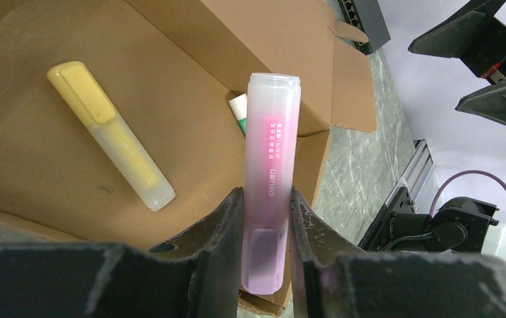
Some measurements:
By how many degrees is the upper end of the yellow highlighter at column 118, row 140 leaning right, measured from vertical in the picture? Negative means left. -36
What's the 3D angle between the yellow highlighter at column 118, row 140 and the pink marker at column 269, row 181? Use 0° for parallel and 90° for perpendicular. 31°.
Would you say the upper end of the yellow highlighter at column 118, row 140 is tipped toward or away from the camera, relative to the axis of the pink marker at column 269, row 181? Away from the camera.
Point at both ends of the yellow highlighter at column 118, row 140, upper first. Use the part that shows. column 62, row 63 and column 165, row 205
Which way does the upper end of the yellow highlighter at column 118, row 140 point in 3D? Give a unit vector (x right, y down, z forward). x=-0.46, y=-0.84, z=-0.30
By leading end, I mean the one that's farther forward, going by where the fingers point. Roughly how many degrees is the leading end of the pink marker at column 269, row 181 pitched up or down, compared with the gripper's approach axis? Up by 55°.
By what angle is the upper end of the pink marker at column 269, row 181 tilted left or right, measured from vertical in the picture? Right by 4°.
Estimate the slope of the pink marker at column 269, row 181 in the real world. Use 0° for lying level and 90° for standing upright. 21°.
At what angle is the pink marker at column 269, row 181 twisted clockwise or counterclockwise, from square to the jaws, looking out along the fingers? Clockwise by 5°.
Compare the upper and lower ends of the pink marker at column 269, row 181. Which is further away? The lower end.
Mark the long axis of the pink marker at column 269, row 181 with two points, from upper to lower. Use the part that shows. column 277, row 74 and column 261, row 294
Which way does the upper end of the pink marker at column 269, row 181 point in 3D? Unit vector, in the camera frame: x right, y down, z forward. x=0.05, y=-0.96, z=-0.28
